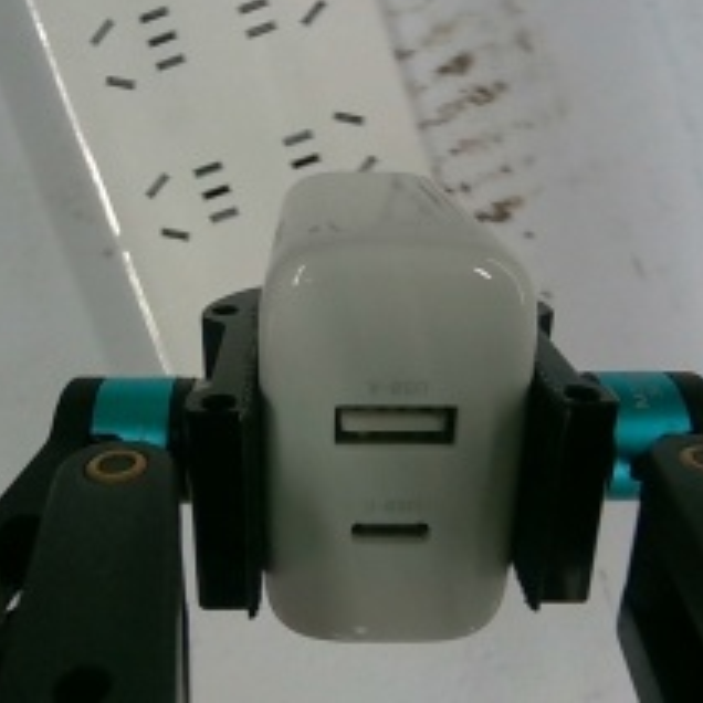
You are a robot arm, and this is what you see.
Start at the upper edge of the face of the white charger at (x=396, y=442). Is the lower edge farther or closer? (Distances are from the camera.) farther
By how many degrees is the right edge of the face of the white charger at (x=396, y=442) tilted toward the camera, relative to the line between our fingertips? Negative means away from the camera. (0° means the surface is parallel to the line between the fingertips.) 2
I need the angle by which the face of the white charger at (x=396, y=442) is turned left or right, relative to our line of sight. 7° right
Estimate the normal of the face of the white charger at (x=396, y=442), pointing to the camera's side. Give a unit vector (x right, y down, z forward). (0.05, 0.33, -0.94)
